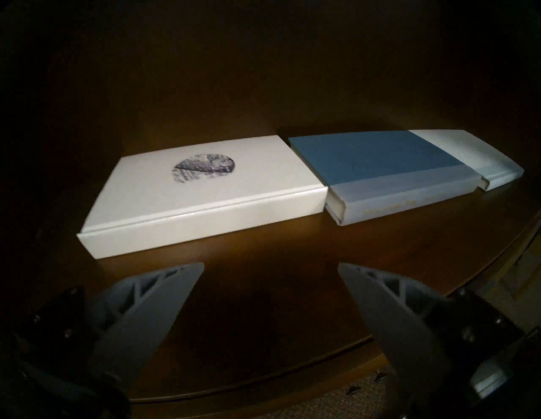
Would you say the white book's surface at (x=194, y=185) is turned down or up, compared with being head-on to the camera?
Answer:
up
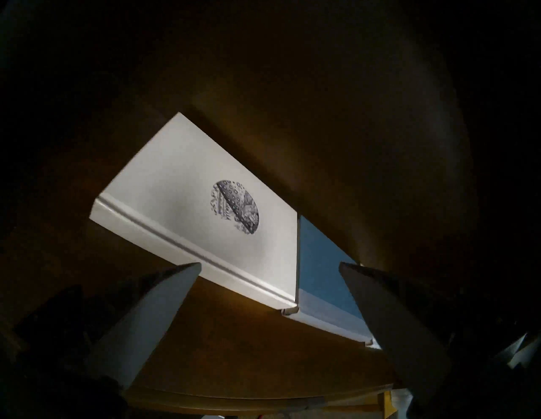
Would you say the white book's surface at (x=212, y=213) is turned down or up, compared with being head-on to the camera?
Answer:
up
